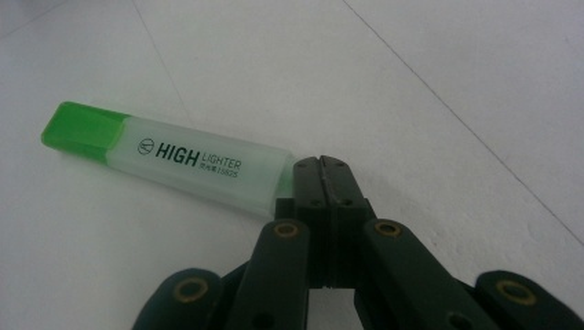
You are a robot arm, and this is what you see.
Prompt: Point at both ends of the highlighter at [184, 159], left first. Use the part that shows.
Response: [46, 120] and [291, 190]

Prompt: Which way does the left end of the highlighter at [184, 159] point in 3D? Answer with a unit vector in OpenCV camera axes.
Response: x=-0.94, y=-0.25, z=0.25

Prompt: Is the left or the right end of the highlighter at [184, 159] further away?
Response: left

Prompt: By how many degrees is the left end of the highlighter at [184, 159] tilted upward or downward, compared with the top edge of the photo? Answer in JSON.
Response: {"direction": "up", "degrees": 16}

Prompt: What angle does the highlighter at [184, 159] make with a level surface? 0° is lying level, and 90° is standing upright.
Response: 1°

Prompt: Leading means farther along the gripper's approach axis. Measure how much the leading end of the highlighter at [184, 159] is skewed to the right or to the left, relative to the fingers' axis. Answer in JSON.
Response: {"direction": "left", "degrees": 71}

